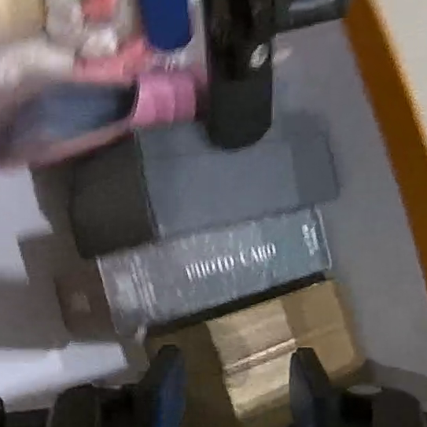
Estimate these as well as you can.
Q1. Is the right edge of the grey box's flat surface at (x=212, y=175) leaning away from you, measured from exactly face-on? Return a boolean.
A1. True

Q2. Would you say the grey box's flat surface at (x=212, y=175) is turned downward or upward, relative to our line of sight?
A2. Up.

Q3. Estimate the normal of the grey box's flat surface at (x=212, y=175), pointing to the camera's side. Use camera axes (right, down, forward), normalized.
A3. (0.44, -0.10, -0.89)

